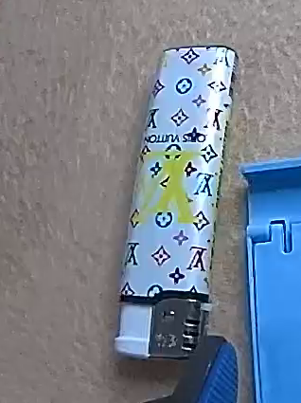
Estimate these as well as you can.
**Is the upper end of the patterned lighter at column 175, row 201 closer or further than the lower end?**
Further

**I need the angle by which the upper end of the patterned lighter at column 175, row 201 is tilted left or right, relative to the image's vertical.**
7° right

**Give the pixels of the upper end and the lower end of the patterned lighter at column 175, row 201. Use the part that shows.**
column 200, row 43 and column 159, row 360

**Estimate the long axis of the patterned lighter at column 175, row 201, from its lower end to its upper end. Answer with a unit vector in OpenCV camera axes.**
(0.14, -0.97, 0.22)

